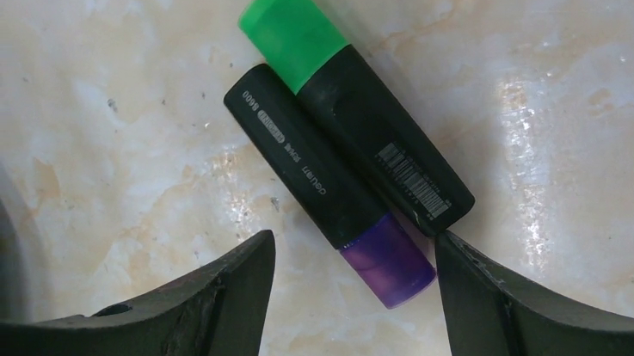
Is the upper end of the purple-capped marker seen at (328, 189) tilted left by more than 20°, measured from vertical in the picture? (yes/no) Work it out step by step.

Ends: upper (241, 75); lower (412, 298)
Result: yes

